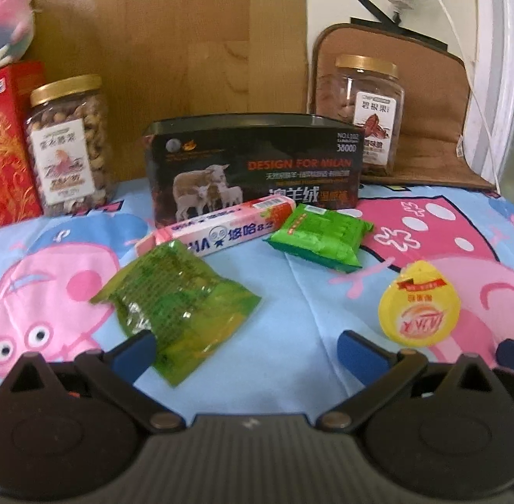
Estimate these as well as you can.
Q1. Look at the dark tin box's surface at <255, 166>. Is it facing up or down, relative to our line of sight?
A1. down

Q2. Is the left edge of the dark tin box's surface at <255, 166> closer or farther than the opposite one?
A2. closer

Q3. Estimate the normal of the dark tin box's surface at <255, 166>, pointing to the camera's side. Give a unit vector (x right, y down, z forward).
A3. [0.26, 0.51, -0.82]

